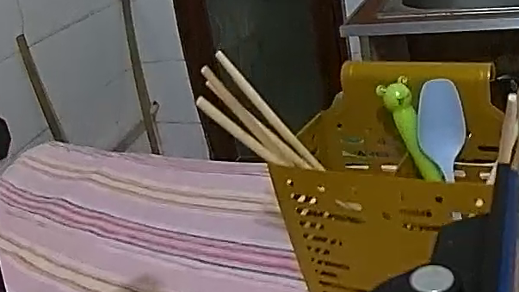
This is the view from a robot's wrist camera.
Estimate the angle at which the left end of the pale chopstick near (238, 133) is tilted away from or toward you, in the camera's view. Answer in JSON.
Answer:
{"direction": "toward", "degrees": 19}
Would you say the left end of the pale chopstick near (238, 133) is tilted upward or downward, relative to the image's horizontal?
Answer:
up
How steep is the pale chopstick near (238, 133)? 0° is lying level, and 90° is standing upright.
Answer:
56 degrees
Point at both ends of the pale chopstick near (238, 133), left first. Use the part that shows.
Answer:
(196, 99) and (281, 166)
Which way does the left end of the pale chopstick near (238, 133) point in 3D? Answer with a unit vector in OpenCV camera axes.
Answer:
[-0.75, -0.55, -0.37]
